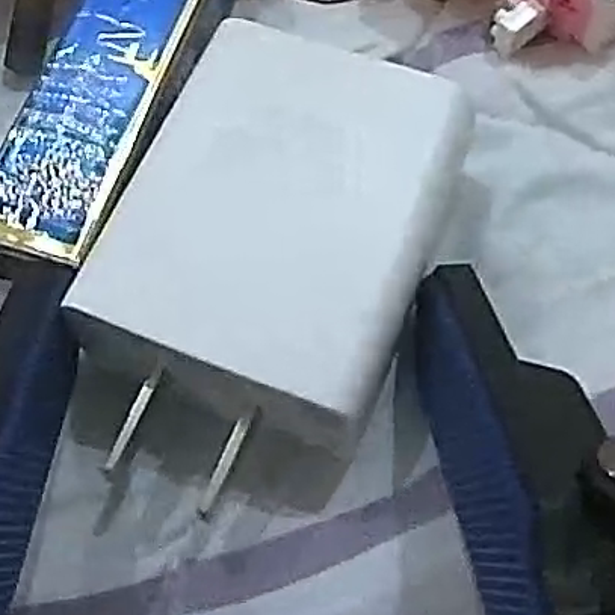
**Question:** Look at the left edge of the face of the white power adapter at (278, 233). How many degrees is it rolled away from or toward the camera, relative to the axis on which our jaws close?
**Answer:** 6 degrees away

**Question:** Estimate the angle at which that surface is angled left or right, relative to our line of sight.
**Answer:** 4 degrees left

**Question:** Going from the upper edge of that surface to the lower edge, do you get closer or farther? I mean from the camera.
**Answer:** closer

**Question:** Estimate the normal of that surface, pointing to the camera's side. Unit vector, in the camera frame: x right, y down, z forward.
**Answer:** x=-0.03, y=-0.36, z=-0.93

